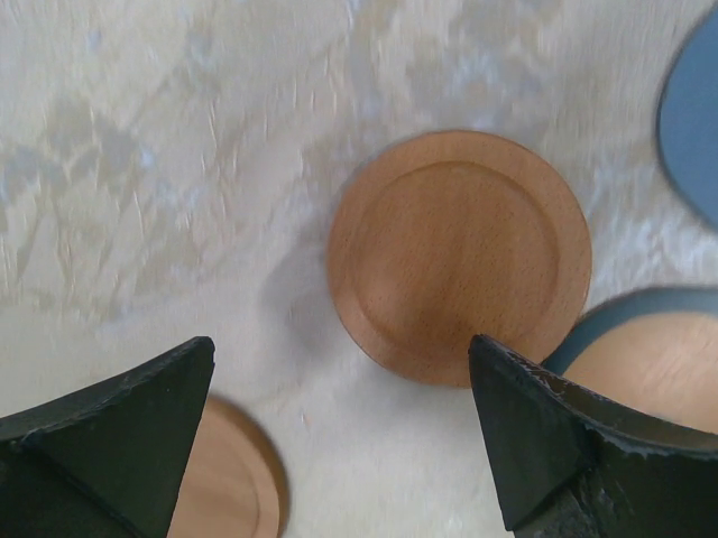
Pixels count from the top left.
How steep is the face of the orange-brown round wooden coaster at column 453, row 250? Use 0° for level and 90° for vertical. 1°.
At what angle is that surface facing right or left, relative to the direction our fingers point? Left by 20°.
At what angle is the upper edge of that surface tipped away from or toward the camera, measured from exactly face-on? Toward by 6°.
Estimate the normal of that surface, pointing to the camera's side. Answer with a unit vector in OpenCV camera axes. (-0.27, 0.15, -0.95)
